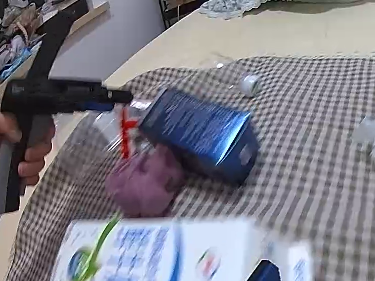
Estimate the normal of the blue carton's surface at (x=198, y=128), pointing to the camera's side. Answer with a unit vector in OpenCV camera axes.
(-0.43, -0.49, -0.76)
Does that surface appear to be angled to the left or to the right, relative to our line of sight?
To the left
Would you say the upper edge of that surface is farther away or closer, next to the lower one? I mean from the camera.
Farther away
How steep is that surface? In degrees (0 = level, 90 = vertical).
21°
